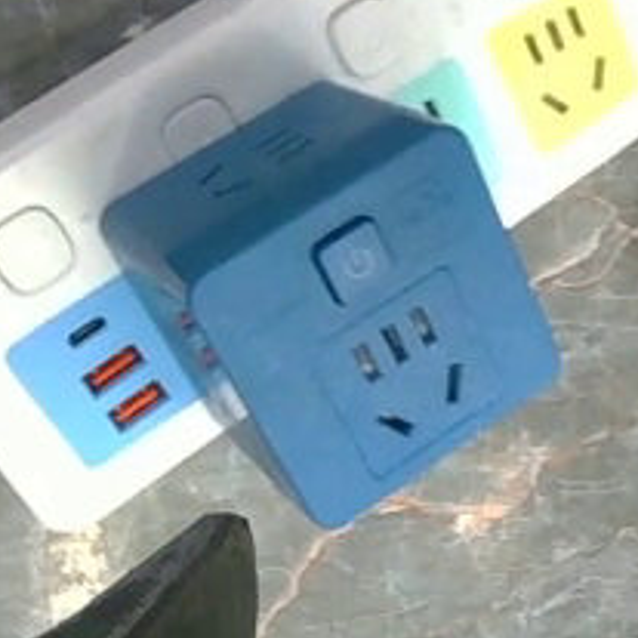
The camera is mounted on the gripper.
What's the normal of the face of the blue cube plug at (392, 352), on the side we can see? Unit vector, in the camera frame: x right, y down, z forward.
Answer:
[0.38, 0.27, -0.88]
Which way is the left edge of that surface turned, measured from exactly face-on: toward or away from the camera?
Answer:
Toward the camera.
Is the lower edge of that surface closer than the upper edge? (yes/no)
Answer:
No.
